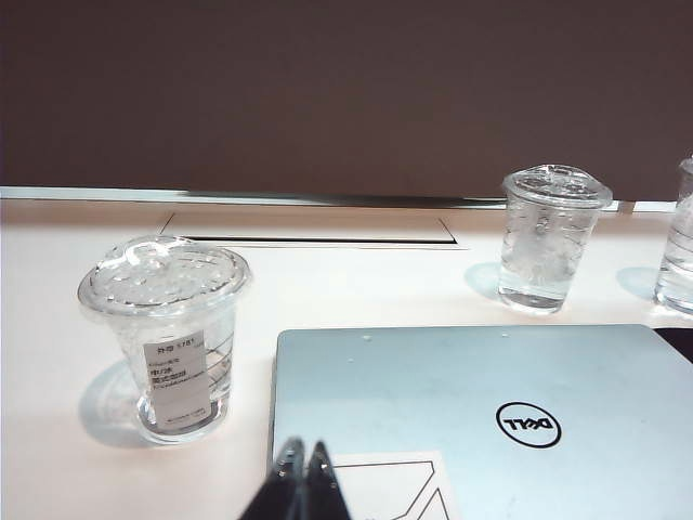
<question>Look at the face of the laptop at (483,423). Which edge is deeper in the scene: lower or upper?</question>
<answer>upper</answer>
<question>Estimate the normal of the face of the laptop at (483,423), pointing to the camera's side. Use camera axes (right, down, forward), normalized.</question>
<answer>x=0.05, y=-0.90, z=-0.43</answer>
